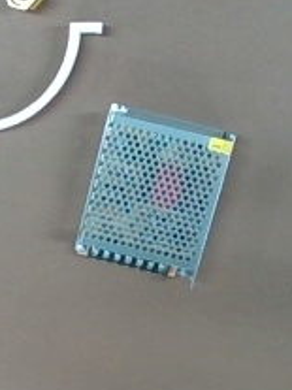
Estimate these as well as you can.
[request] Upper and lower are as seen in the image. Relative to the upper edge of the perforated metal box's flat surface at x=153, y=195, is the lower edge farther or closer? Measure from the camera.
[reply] farther
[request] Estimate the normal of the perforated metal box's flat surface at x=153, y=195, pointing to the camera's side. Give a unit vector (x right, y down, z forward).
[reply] x=-0.03, y=0.22, z=-0.97
